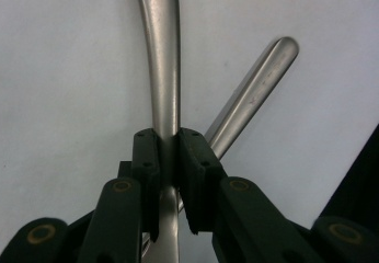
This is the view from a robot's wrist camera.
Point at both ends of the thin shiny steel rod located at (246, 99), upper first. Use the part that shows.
(291, 38) and (208, 151)

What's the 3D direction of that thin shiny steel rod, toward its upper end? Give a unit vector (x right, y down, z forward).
(0.58, -0.81, 0.06)

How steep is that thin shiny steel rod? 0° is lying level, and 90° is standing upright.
1°

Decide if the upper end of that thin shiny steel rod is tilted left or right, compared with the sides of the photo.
Right

